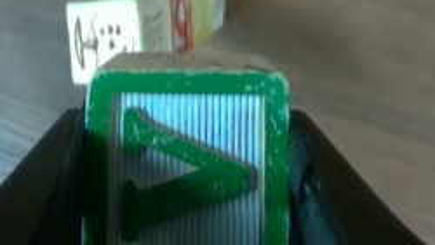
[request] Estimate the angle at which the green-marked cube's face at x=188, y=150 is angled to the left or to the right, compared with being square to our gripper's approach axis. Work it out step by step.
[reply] Normal (right, down, forward): [0.03, 0.23, -0.97]
Fingers: [-0.03, -0.69, 0.73]
Result: 1° left
